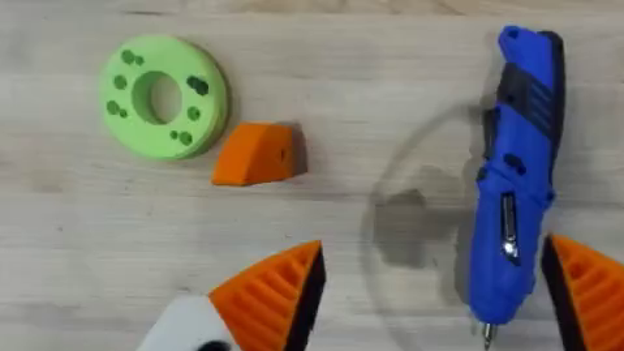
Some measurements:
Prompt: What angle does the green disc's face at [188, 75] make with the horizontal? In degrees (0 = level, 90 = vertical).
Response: 1°

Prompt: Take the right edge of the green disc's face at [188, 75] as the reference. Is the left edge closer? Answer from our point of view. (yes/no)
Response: No

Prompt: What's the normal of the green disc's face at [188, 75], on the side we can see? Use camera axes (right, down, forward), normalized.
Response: [-0.27, 0.05, -0.96]

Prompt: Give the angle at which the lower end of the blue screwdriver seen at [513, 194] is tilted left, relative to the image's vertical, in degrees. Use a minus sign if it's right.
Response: 10

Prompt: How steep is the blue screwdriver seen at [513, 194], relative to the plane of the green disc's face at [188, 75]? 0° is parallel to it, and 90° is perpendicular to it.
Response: 4°

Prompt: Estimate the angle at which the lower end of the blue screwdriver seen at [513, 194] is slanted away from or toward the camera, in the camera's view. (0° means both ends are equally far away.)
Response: 0°

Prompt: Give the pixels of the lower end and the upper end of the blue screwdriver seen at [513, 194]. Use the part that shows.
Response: [487, 350] and [542, 28]

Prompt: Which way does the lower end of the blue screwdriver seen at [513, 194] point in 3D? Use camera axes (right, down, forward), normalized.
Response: [-0.13, 0.99, 0.03]

